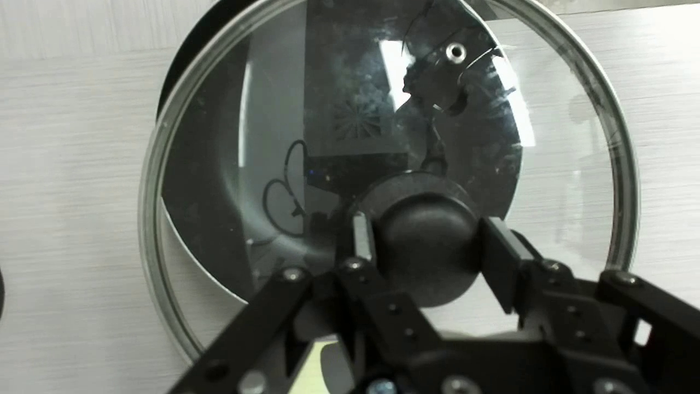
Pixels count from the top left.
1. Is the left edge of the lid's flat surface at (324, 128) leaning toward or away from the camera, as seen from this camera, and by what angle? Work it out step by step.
Normal (right, down, forward): (0.00, 0.18, -0.98)
Result: away by 4°
